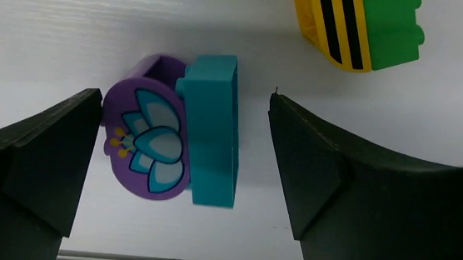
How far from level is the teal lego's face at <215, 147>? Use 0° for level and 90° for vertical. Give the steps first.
Normal (right, down, forward): (0.00, 0.48, -0.88)
Up: (0.07, 0.51, -0.86)
Result: 4°

